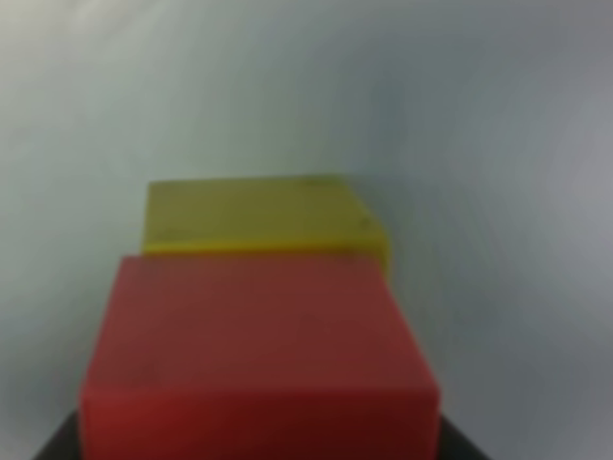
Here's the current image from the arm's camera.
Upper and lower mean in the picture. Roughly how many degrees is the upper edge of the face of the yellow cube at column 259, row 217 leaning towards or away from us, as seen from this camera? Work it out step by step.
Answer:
Normal (right, down, forward): (0.03, -0.93, -0.36)
Result: 70° away from us
